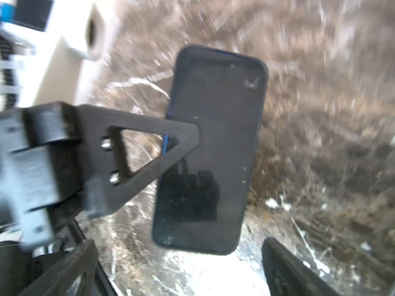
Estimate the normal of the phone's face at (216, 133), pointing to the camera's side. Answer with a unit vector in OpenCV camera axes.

[0.11, 0.01, -0.99]

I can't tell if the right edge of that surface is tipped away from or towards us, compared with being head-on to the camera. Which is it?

away

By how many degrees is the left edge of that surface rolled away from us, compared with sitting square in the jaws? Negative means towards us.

0

